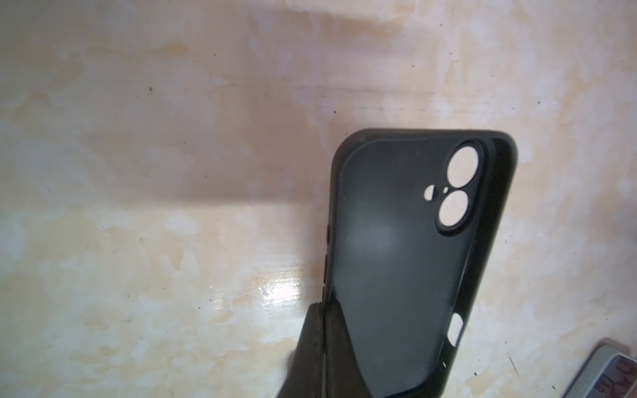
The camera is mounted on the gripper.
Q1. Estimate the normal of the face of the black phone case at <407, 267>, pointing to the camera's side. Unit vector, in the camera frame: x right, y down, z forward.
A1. (0.21, 0.36, -0.91)

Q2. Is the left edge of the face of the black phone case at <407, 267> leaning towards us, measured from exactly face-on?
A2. yes

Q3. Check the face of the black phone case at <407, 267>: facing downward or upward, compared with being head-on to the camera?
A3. down

